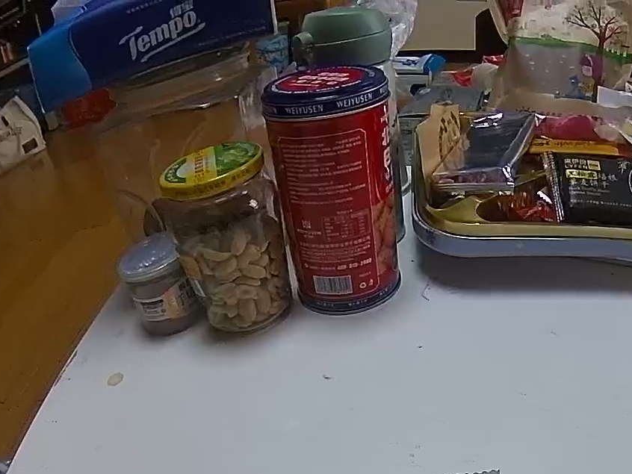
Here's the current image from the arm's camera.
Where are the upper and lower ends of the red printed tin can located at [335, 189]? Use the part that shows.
[322, 65] and [352, 313]
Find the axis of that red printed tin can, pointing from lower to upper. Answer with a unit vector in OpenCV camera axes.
[-0.16, -0.86, -0.49]
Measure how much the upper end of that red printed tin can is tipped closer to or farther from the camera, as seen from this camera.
closer to the camera by 26°
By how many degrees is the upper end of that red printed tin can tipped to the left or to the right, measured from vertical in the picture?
to the left by 7°
